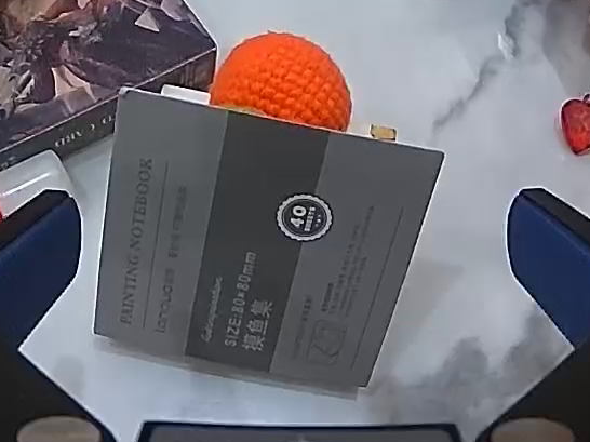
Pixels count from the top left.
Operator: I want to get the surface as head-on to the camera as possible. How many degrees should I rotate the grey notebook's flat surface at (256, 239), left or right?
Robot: turn it 6 degrees right
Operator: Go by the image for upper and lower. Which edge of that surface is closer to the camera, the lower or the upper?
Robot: upper
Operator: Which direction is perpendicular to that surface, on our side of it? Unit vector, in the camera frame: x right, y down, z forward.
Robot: (-0.04, 0.50, -0.86)
